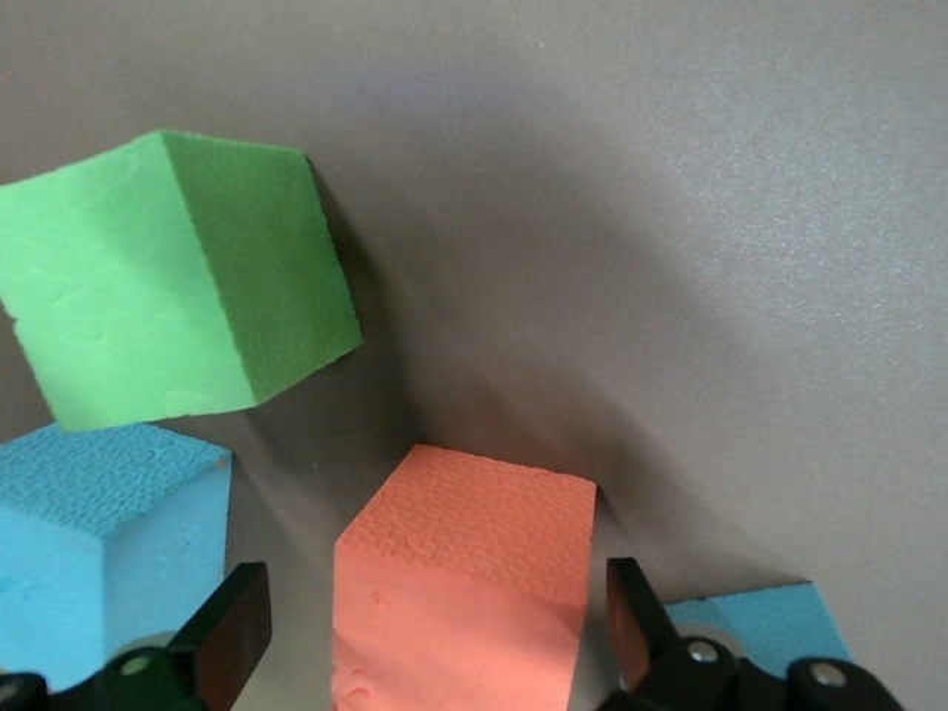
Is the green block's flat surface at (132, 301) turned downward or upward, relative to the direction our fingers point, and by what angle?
9° down
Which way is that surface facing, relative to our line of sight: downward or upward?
down
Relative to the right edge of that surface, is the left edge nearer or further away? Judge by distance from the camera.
further away
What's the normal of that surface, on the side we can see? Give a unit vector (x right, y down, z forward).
(-0.22, 0.27, -0.94)
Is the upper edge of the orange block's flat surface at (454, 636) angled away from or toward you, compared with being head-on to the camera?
toward
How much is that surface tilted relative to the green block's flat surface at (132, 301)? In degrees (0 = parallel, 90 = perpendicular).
3°
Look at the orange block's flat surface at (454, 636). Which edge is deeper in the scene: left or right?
left
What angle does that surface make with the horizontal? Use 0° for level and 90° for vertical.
2°
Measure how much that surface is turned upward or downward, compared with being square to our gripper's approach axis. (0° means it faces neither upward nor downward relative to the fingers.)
7° down
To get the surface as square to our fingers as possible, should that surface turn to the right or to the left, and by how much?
turn it 14° right
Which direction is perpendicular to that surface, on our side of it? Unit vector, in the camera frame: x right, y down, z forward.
(-0.23, 0.22, -0.95)
